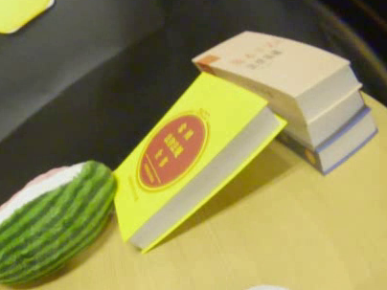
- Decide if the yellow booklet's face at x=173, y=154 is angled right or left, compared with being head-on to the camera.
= Left
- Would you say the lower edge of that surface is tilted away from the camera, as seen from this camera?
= No
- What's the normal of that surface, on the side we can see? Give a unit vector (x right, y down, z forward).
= [-0.65, -0.51, -0.56]
